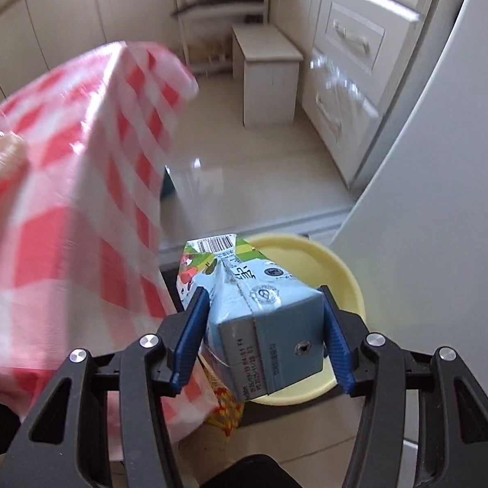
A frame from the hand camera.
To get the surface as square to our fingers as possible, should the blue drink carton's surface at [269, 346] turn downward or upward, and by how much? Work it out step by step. Normal (right, down, forward): (0.17, 0.12, -0.98)
Fingers: (0.07, -0.30, 0.95)
Result: turn it downward by 11°
